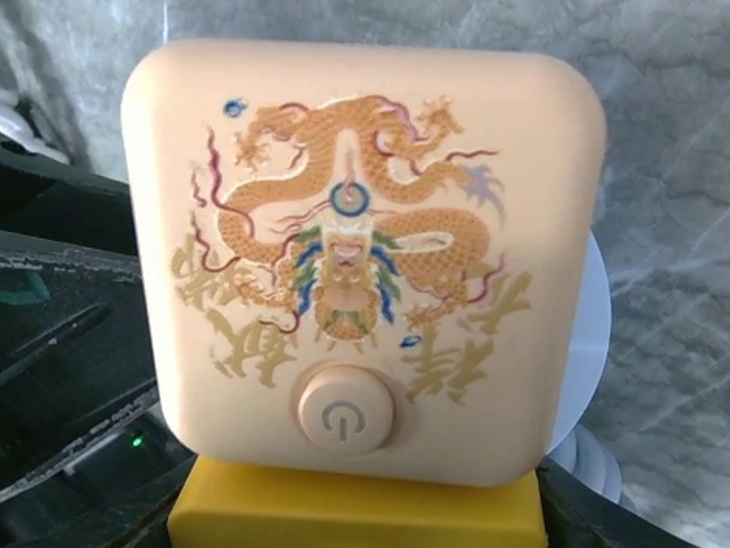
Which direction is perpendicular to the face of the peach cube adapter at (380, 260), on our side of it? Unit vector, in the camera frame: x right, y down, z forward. [-0.14, 0.28, -0.95]
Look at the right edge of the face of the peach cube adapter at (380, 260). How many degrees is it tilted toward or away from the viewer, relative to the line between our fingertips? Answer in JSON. {"direction": "toward", "degrees": 4}
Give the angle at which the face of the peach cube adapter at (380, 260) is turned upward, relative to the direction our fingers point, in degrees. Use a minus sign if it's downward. 25
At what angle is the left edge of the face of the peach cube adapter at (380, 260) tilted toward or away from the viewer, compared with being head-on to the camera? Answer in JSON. {"direction": "away", "degrees": 7}
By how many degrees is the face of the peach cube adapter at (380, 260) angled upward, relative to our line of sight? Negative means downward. -15
